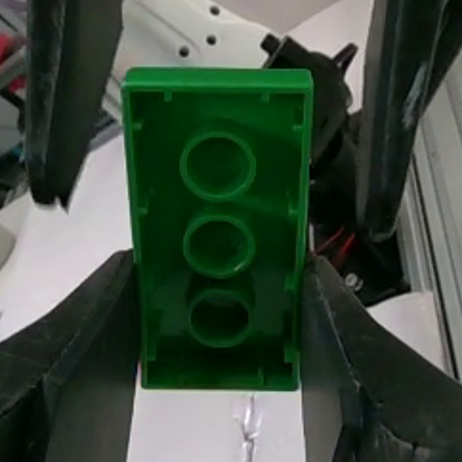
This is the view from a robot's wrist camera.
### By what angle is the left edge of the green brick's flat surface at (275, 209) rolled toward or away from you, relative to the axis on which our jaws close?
toward by 2 degrees

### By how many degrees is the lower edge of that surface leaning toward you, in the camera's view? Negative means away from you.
-26

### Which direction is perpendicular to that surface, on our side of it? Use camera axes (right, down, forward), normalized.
x=0.01, y=0.47, z=-0.88

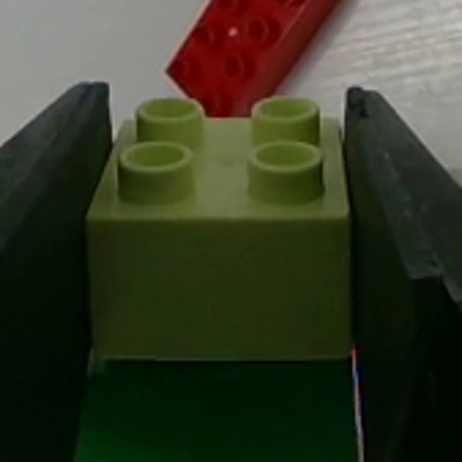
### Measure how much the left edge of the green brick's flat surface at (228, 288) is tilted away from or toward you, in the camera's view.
away by 4 degrees

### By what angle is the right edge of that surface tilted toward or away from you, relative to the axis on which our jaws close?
toward by 1 degree

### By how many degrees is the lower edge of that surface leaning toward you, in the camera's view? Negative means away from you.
-27

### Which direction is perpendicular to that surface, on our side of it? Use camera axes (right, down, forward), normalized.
x=-0.06, y=0.41, z=-0.91

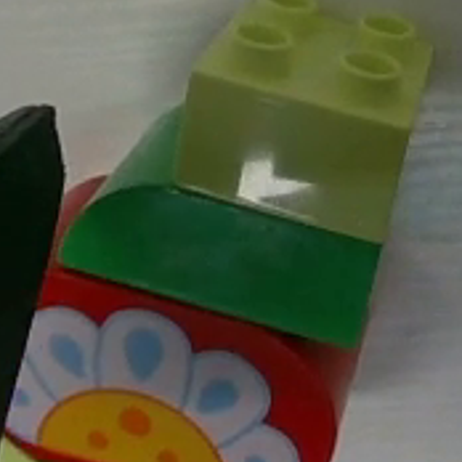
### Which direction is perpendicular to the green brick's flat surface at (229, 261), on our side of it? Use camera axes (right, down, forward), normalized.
x=-0.27, y=0.50, z=-0.82

